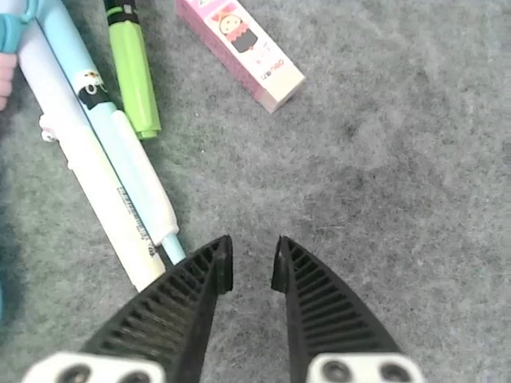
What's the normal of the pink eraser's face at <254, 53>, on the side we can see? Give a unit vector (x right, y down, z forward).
[0.16, -0.09, -0.98]
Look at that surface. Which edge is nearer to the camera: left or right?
Left
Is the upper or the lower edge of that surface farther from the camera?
Upper
